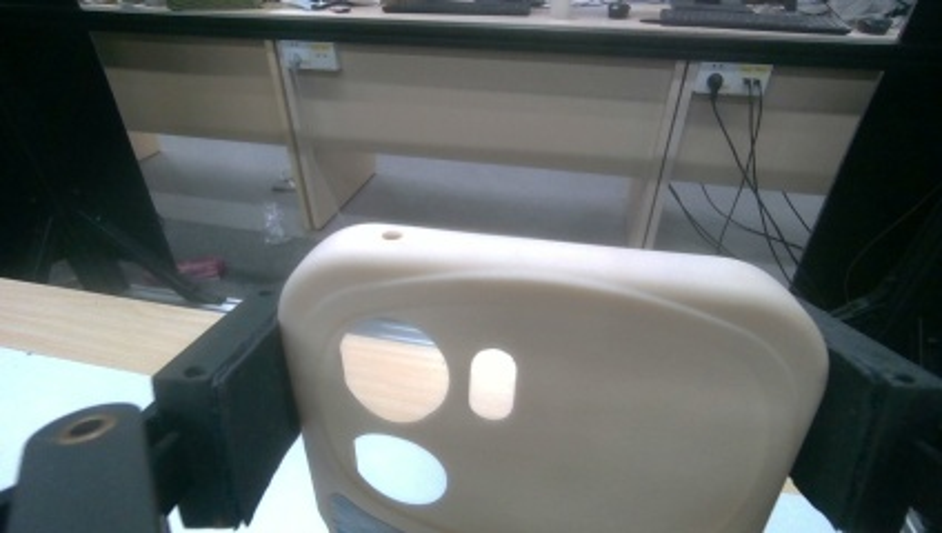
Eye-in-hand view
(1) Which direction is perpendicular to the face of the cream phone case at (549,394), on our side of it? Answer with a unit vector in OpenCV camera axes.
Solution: [-0.18, 0.33, -0.93]
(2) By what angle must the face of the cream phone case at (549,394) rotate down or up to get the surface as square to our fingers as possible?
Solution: turn it up by 2 deg
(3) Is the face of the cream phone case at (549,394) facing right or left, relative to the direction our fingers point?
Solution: left
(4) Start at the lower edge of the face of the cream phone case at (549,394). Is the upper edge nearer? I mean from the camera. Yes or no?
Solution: yes
